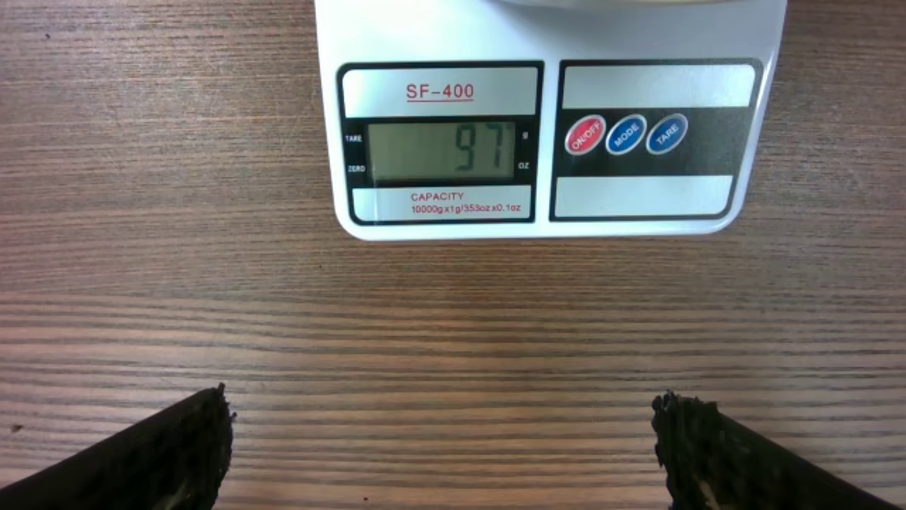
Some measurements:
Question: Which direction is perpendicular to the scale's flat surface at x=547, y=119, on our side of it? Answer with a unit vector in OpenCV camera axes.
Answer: [0.01, 0.36, -0.93]

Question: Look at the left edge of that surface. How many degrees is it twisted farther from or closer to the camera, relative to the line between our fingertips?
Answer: Closer to the camera by 1 deg

